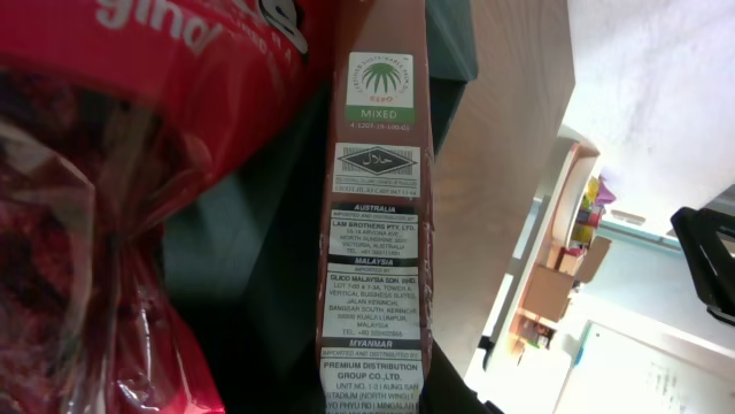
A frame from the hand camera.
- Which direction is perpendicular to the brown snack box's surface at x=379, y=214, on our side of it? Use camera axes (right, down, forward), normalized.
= x=0.06, y=-0.29, z=-0.96
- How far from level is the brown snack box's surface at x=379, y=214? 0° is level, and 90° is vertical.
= 62 degrees.
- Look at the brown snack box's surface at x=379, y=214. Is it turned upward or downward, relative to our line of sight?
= Upward.
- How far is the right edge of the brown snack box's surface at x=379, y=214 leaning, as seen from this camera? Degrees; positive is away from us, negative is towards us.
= 5
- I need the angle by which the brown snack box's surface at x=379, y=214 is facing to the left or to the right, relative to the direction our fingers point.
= To the right by 5 degrees.
